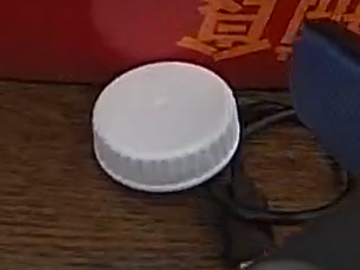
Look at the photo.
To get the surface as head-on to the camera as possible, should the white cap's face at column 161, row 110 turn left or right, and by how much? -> Turn it 1 degree left
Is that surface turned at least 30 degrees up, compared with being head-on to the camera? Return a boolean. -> True
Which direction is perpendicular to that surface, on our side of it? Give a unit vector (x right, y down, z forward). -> (0.02, -0.62, -0.78)
